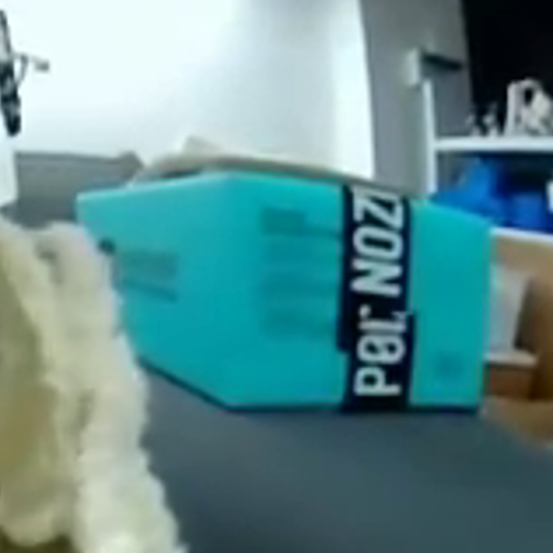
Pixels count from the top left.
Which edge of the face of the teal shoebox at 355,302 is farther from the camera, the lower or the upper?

Lower

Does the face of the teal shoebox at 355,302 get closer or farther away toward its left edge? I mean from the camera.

Closer

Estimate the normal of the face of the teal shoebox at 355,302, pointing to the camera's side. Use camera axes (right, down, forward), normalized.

x=0.50, y=0.08, z=-0.86

